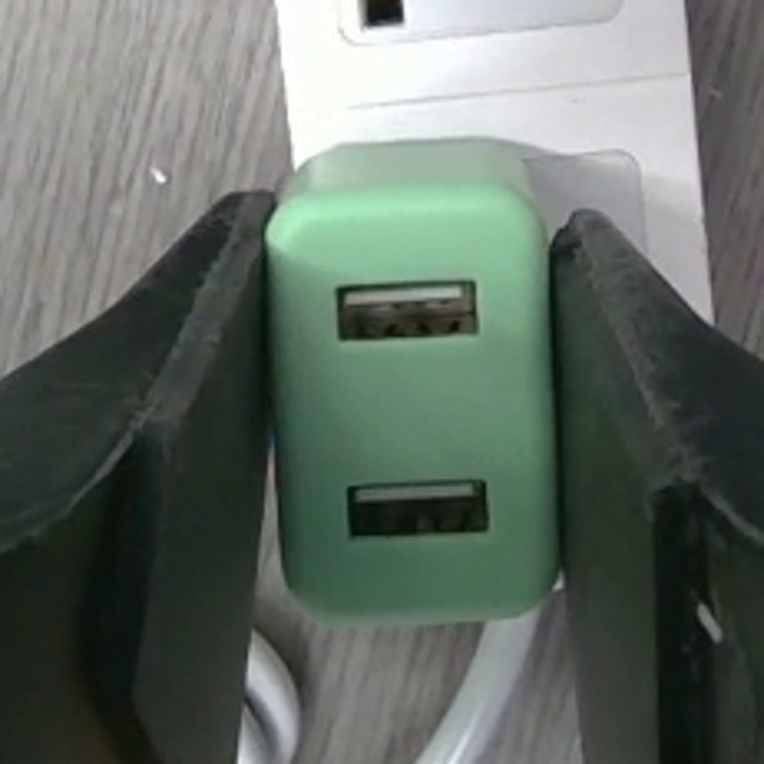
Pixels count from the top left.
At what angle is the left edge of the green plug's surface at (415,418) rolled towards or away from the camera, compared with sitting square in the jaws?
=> towards the camera by 3°
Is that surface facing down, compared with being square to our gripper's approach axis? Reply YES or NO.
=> NO
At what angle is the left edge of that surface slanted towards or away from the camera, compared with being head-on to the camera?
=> towards the camera by 2°
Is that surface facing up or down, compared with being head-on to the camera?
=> down
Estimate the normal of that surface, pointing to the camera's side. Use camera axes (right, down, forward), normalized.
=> x=0.01, y=0.31, z=-0.95
